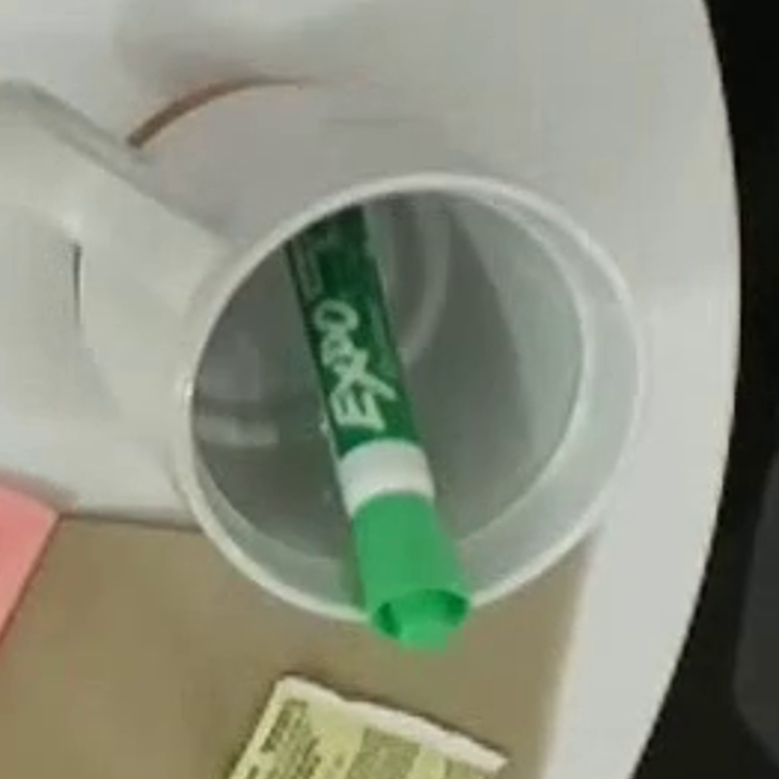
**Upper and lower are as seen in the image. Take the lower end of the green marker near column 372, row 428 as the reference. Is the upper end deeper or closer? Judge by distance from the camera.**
deeper

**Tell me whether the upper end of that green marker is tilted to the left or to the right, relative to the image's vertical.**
to the left

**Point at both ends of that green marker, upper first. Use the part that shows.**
column 320, row 215 and column 426, row 646

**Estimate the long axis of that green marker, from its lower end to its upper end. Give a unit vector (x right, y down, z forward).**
[-0.19, -0.78, 0.60]

